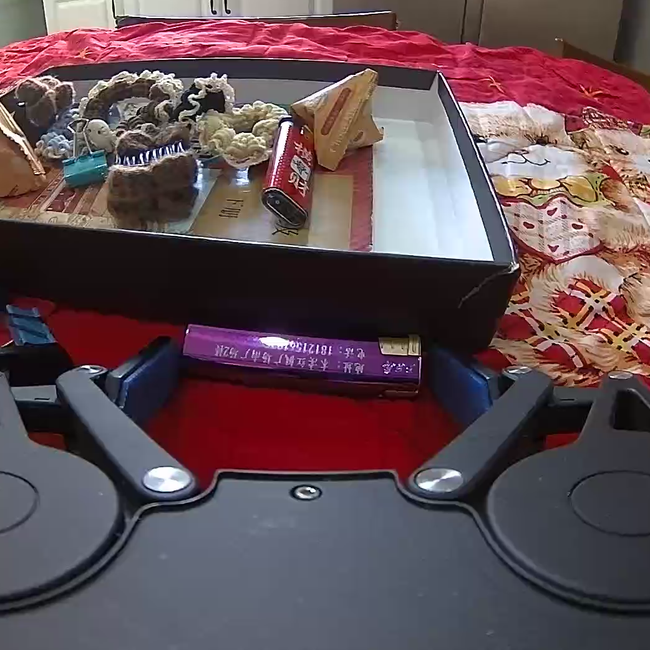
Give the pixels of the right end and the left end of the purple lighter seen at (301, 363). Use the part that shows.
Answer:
(420, 373) and (183, 347)
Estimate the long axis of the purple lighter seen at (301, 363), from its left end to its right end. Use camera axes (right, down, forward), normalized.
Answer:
[0.99, 0.09, -0.09]
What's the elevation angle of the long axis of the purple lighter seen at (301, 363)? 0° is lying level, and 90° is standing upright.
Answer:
3 degrees.
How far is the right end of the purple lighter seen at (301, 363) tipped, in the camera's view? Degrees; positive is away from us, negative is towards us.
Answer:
-8
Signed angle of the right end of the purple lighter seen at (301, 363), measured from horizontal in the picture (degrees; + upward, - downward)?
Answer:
-6
